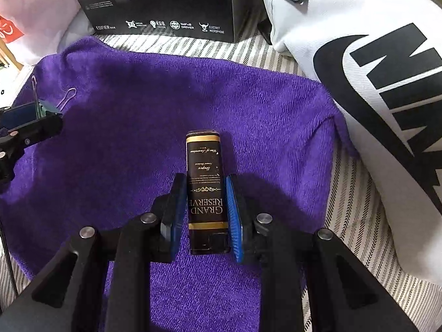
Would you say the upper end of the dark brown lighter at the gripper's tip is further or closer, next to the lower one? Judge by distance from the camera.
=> Further.
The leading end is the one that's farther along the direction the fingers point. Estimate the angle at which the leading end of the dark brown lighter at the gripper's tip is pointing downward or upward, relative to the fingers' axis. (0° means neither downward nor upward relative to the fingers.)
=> Up by 47°.
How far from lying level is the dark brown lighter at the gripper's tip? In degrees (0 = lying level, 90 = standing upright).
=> 1°.
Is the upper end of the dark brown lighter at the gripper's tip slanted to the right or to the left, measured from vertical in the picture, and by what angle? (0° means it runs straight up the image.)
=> Left by 4°.
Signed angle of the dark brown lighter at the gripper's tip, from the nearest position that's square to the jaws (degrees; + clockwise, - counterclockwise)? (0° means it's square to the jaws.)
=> -5
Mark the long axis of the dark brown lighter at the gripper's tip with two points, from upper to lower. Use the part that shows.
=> <202, 130> and <210, 254>
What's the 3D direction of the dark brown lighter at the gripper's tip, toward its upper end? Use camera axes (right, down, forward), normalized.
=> [-0.09, -0.95, 0.30]
